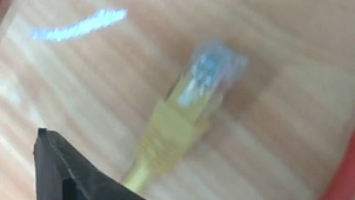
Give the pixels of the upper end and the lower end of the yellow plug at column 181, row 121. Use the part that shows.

column 230, row 47 and column 134, row 191

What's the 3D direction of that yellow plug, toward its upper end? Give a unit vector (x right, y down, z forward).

(0.44, -0.73, -0.53)

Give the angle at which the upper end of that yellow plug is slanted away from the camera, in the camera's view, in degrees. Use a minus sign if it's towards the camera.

-34

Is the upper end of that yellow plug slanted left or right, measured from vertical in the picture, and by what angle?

34° right

